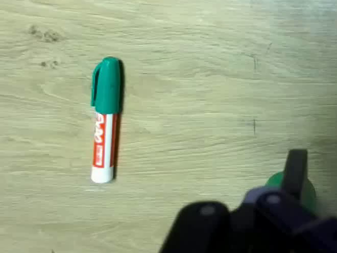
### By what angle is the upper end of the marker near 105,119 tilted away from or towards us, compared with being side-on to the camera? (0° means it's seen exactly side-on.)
27 deg towards

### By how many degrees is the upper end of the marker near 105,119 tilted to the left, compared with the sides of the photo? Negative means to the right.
-1

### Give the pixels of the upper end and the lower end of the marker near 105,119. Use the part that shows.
106,56 and 104,182

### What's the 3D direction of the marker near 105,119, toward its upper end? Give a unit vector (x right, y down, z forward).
[0.07, -0.89, -0.46]

